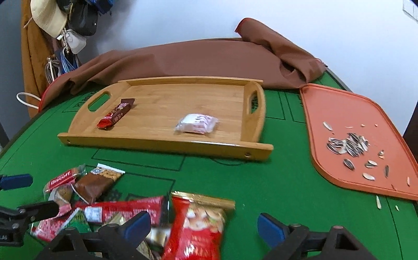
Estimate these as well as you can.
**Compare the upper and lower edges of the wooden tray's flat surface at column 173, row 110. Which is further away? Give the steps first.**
Normal (right, down, forward): (-0.03, -0.82, -0.57)
Result: upper

